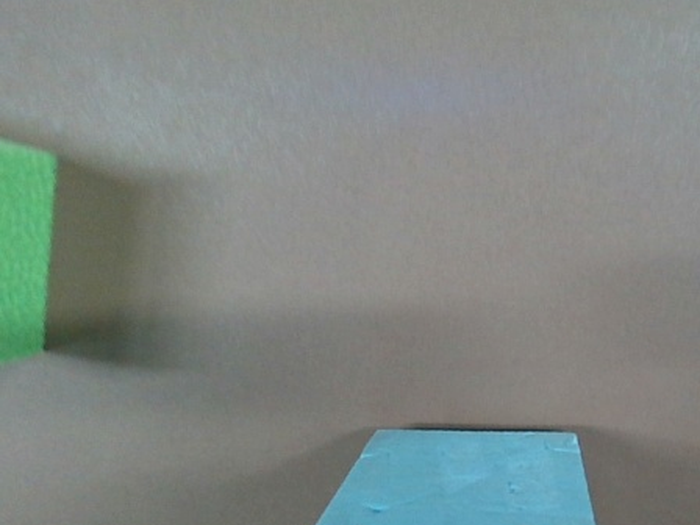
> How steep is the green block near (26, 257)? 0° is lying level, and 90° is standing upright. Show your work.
Ends: upper (31, 148); lower (21, 362)
Axis, lower to upper (right, down, forward): x=0.21, y=-0.96, z=-0.16
Up: x=-0.27, y=0.09, z=-0.96
Result: 1 deg.
